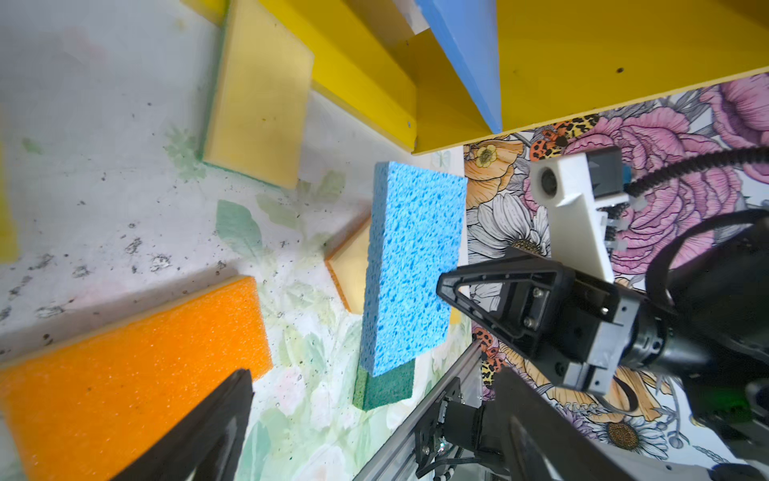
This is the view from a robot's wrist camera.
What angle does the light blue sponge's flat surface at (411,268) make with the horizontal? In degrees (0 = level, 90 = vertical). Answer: 20 deg
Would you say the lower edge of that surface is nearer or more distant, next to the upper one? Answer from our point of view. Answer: more distant
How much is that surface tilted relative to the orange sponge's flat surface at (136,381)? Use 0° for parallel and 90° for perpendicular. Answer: 20 deg
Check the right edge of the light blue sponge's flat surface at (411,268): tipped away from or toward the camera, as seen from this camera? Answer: away from the camera
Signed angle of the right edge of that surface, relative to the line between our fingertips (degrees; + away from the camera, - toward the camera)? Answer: 38
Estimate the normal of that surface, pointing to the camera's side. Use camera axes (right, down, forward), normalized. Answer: x=0.65, y=0.17, z=-0.74
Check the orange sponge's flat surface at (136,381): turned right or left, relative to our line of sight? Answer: right
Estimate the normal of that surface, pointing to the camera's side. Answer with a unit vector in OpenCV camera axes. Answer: x=0.84, y=-0.04, z=-0.55
